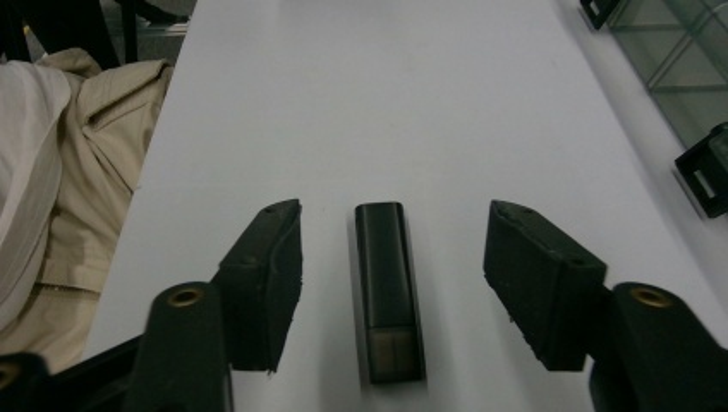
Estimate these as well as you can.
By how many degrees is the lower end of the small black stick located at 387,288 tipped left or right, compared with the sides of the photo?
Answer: 5 degrees right
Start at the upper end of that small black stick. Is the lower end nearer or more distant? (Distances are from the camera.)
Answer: nearer
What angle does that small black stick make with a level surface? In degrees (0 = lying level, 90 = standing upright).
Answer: 1 degree
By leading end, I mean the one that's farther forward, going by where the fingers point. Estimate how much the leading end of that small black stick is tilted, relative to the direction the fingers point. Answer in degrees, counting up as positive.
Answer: 42
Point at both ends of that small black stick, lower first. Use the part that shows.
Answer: 395,382 and 378,202
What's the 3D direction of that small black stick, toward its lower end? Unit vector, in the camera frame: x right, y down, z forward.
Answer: (0.06, 0.87, -0.49)
